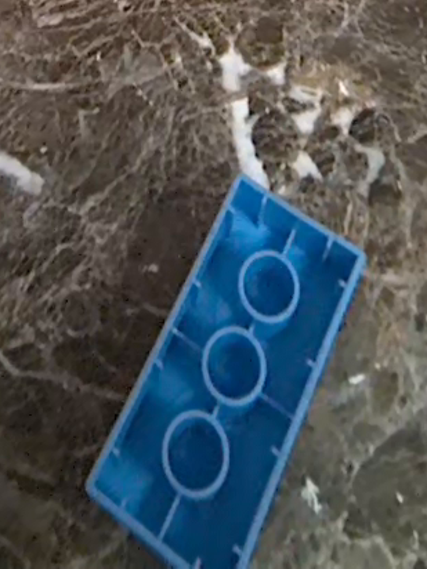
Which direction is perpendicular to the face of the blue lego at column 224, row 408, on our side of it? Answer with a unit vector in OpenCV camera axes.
x=0.02, y=-0.29, z=-0.96
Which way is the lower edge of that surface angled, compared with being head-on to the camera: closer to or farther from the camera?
Closer.
